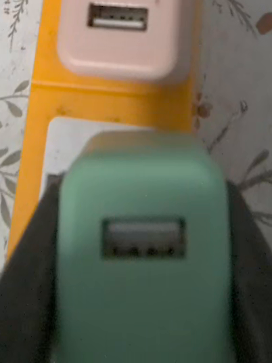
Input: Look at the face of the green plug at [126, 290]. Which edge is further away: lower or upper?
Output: Lower
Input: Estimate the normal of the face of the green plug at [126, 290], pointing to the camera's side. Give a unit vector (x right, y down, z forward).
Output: x=0.00, y=0.31, z=-0.95
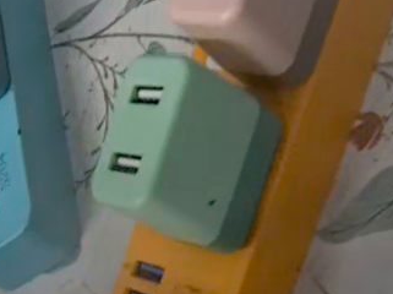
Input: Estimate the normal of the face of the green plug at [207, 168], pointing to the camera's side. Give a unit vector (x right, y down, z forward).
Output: x=0.70, y=0.10, z=-0.71
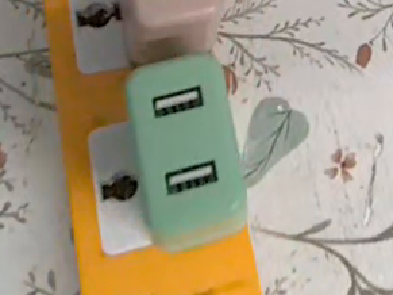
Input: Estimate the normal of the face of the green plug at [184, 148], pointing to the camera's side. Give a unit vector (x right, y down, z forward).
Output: x=-0.01, y=-0.16, z=-0.99
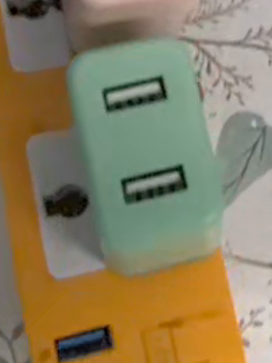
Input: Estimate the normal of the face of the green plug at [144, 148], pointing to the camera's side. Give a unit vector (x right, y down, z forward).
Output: x=-0.03, y=-0.18, z=-0.98
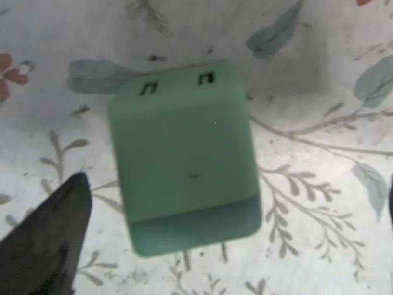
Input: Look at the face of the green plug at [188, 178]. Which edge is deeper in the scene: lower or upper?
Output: Lower
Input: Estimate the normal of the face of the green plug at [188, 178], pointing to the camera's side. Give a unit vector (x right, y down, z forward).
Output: x=-0.05, y=0.45, z=-0.89
